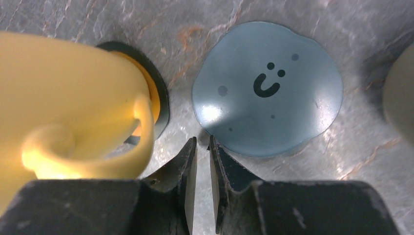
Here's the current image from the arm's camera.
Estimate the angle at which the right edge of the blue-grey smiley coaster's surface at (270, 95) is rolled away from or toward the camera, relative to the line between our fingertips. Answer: 22° toward the camera.
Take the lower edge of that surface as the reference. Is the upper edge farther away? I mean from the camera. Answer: No.
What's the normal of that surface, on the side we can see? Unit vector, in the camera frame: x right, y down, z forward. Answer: x=-0.37, y=0.25, z=-0.89
